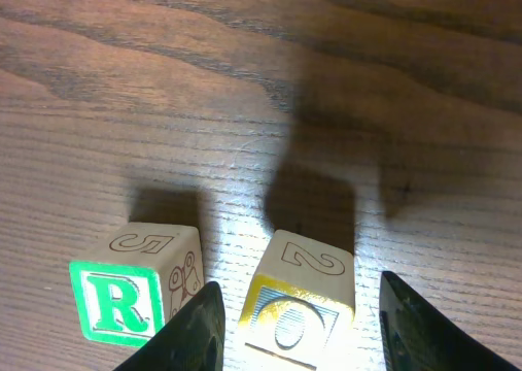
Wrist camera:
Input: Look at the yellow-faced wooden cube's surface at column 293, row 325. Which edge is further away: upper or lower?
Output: Lower.
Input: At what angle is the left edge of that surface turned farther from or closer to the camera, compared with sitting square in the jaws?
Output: 6° farther.
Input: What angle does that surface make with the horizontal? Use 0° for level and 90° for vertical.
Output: 6°.
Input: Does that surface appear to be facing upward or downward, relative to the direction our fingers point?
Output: Up.
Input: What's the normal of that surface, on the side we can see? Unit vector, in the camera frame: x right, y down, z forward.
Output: (-0.21, 0.19, -0.96)
